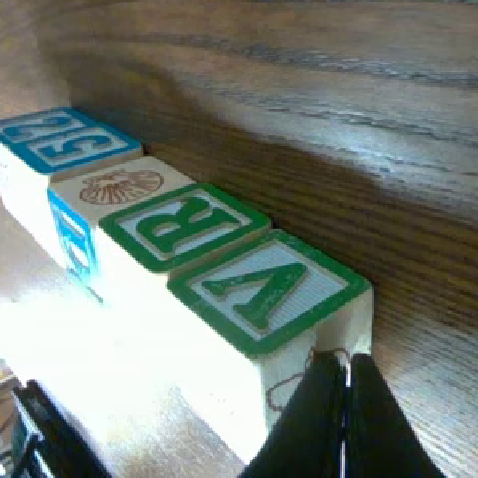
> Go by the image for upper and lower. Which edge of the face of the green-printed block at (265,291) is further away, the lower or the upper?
Upper
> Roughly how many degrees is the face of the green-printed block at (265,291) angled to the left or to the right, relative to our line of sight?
Left by 7°
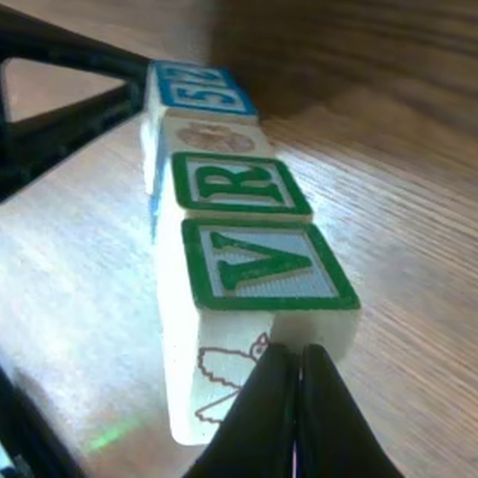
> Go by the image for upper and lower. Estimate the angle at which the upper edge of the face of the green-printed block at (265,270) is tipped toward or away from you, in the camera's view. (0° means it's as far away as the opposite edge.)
Away by 55°
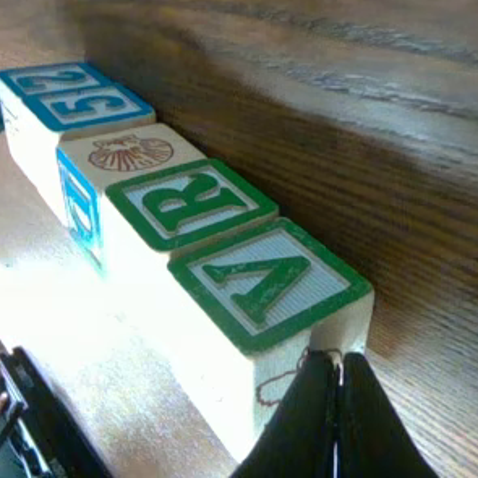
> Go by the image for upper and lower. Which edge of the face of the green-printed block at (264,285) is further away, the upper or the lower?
Upper
